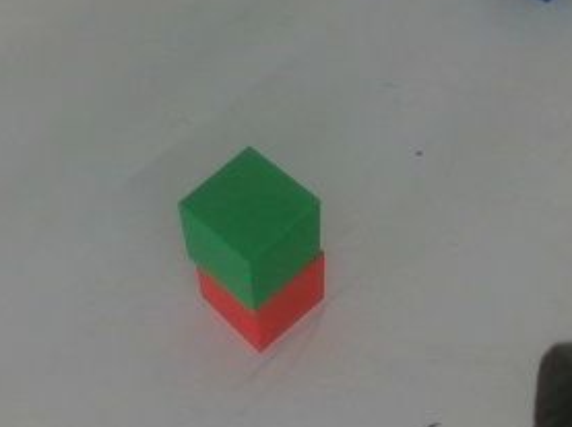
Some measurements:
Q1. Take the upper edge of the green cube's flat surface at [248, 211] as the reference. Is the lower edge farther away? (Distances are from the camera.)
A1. no

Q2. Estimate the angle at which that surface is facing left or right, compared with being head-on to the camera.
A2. left by 3 degrees

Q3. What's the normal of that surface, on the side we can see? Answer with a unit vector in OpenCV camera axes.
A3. [-0.01, -0.50, -0.86]

